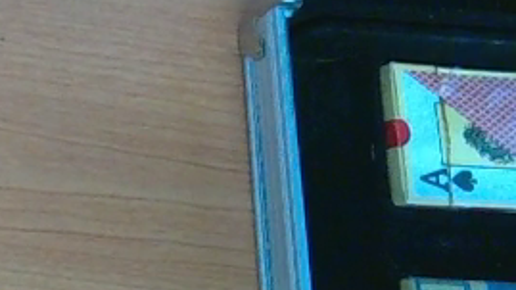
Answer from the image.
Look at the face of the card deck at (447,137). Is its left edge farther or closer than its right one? closer
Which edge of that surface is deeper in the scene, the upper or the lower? upper
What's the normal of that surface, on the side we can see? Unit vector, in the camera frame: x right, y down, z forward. (0.52, -0.16, -0.84)
